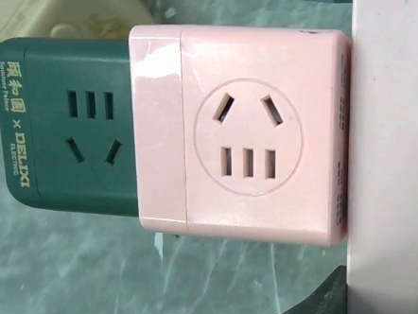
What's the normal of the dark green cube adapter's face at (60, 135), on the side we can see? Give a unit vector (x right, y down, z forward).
x=-0.54, y=-0.01, z=-0.84
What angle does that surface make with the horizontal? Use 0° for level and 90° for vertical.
11 degrees.
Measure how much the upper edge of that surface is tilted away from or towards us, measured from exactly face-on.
2 degrees away from us.
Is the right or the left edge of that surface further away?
The left edge.
